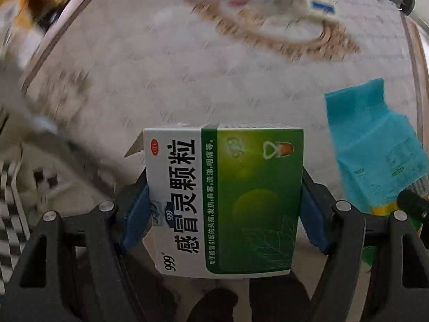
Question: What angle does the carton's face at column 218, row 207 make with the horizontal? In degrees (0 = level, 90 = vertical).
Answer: 17°

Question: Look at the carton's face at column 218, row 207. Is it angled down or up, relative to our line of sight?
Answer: Down

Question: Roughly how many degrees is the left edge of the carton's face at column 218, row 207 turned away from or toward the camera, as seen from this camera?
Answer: 4° away from the camera

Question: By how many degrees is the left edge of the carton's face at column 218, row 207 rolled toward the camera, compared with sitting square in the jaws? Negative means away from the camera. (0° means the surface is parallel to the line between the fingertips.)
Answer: -3

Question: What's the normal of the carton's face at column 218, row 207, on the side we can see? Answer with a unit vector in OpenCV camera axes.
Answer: (-0.09, 0.18, -0.98)

